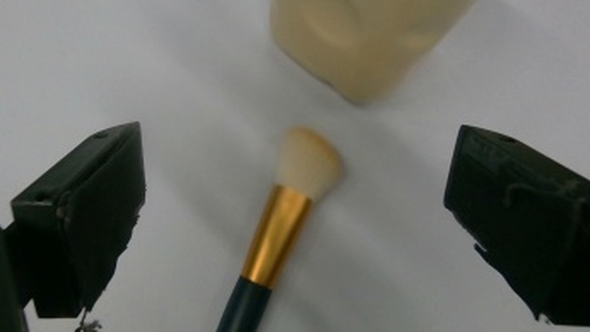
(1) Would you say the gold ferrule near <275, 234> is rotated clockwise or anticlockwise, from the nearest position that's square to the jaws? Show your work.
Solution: Ends: upper <293, 189>; lower <256, 282>
Axis, lower to upper (right, down, forward): [0.37, -0.90, 0.22]
Fingers: [-0.10, -0.41, 0.91]
Result: clockwise
